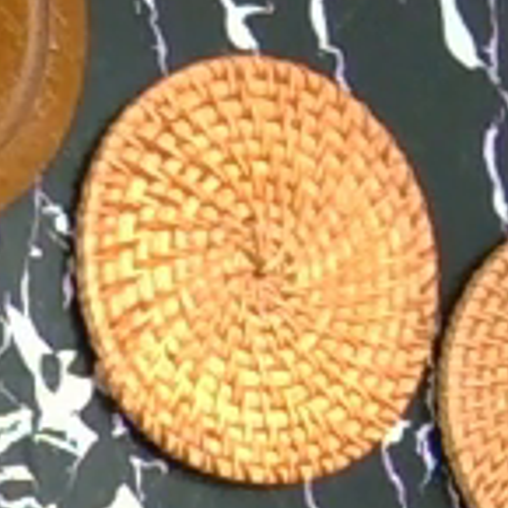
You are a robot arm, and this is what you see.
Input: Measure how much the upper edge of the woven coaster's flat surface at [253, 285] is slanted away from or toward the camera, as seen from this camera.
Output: away from the camera by 16°
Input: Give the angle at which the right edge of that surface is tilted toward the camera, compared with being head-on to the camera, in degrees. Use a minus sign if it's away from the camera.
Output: -41
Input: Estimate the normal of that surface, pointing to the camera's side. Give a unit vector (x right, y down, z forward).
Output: [0.63, -0.23, -0.74]
